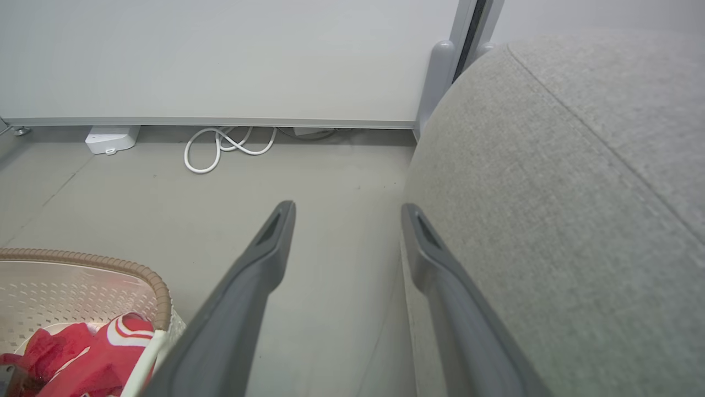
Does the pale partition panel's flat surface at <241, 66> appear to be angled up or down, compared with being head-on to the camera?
Down.
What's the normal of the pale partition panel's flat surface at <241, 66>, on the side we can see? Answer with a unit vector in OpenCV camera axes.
(0.02, 0.74, -0.67)
